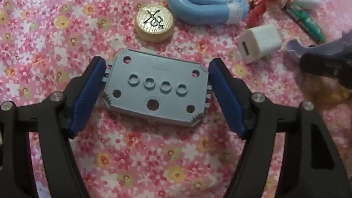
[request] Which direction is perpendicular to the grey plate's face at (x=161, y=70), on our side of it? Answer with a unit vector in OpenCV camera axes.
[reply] (0.12, -0.15, -0.98)
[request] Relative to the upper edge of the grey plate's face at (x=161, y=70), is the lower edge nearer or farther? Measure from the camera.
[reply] Nearer.
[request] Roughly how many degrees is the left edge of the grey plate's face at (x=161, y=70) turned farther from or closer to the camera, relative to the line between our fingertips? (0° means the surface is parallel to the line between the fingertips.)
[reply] 0 degrees.
